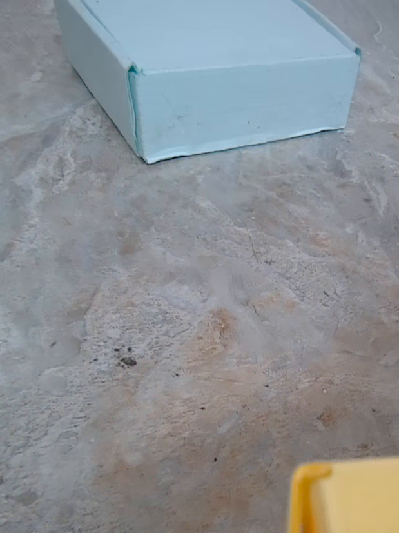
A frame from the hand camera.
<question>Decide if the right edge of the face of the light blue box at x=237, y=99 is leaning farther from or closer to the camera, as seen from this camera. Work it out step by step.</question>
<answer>Normal (right, down, forward): (0.45, 0.55, -0.70)
Result: Farther</answer>
